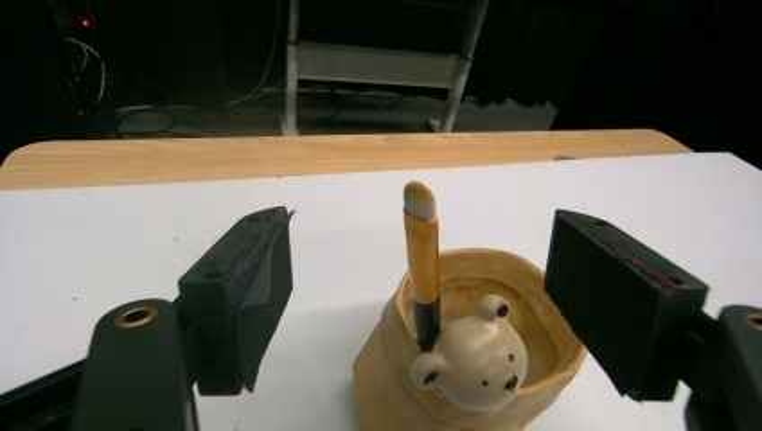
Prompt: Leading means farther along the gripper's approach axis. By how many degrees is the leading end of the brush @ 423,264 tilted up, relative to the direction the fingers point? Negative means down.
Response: -58

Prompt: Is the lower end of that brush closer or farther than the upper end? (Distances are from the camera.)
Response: farther

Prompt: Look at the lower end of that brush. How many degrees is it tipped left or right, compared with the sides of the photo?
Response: 4 degrees right

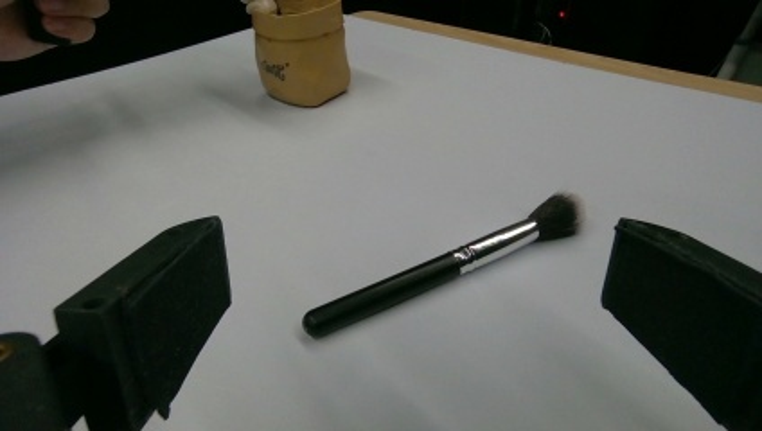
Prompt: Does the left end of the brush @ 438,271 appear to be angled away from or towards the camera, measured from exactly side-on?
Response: towards the camera

